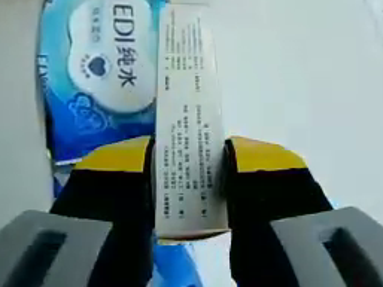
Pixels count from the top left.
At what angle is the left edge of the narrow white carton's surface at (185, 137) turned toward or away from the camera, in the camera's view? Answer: 3 degrees toward.
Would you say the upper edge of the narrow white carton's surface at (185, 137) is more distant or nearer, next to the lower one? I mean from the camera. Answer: More distant.
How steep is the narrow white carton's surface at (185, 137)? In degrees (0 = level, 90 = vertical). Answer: 14 degrees.
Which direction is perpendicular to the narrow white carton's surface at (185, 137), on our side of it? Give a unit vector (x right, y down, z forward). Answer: [0.06, -0.33, -0.94]
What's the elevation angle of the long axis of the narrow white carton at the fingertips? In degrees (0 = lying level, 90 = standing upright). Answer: 13 degrees.
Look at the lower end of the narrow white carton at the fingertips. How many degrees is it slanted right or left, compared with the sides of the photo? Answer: 1 degree right.
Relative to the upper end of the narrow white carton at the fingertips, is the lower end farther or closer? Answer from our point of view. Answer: Closer.
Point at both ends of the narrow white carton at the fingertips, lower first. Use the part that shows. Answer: (188, 240) and (186, 6)
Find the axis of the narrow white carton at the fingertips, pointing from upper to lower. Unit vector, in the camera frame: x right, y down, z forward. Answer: [0.01, 0.94, -0.33]
